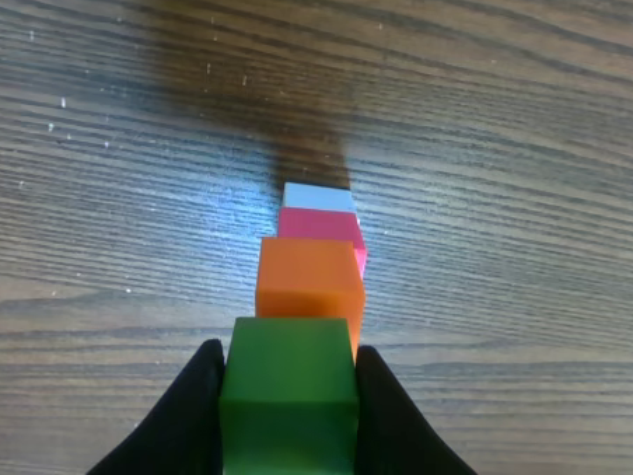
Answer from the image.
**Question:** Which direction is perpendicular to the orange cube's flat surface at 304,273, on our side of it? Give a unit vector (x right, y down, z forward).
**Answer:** (0.10, -0.85, -0.51)

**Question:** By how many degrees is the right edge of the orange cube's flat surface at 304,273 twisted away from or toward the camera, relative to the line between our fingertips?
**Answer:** 3 degrees away

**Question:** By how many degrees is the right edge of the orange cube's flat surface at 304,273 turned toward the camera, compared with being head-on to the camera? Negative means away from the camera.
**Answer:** -8

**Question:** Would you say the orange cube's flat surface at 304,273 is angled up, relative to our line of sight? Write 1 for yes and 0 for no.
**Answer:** 1

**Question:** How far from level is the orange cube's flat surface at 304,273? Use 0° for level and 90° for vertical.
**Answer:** 85 degrees

